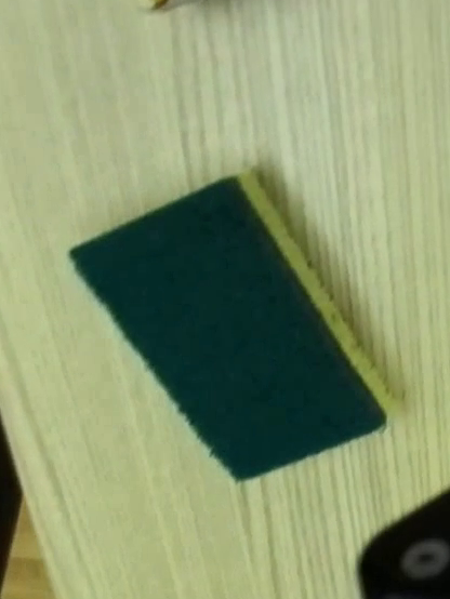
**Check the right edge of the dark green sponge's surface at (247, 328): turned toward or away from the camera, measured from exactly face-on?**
toward

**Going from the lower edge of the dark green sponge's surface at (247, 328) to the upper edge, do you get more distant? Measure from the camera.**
no

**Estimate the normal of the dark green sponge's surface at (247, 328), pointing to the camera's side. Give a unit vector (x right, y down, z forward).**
x=-0.43, y=0.41, z=-0.81

